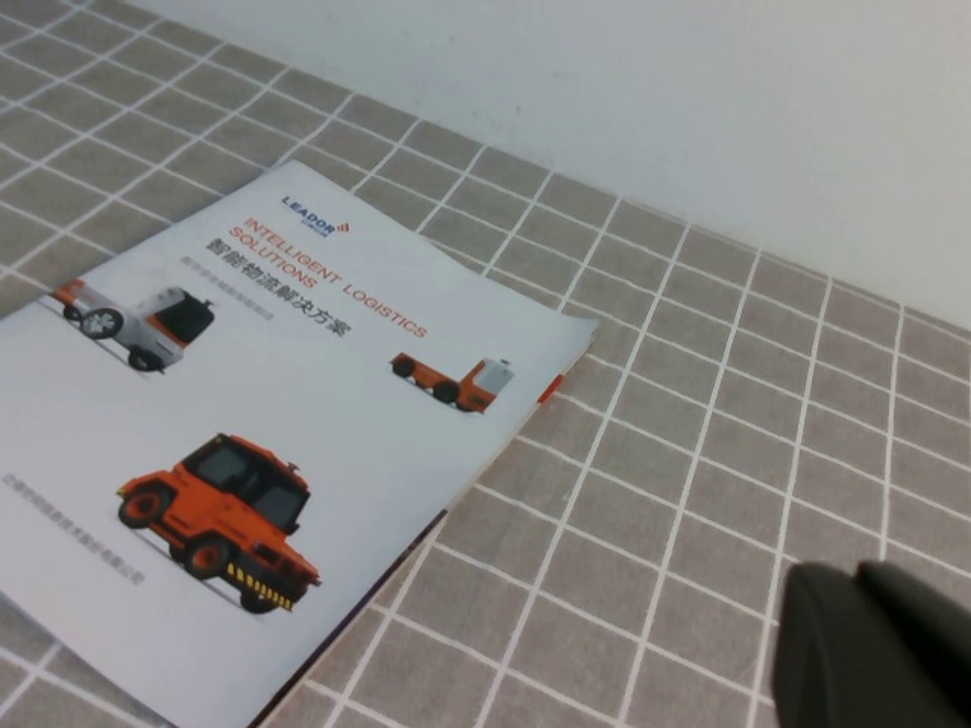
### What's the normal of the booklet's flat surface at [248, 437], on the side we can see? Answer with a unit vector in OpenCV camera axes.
[0.24, -0.70, -0.67]

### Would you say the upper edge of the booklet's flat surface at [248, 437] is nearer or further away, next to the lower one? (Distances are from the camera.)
further away

